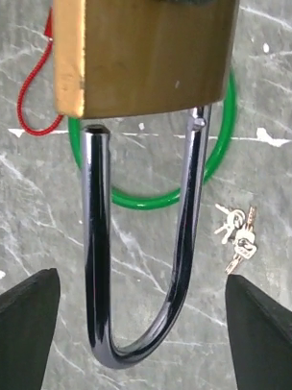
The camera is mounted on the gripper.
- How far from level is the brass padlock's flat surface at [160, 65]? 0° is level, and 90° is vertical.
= 70°
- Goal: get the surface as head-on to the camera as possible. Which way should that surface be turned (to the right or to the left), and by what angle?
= Turn it 45° to the left
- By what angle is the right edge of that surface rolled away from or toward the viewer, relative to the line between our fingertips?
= 45° away from the viewer
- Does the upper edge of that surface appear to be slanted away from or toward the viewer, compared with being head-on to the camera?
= Toward the viewer
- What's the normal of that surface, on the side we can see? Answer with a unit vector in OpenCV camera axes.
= [0.68, 0.31, -0.66]
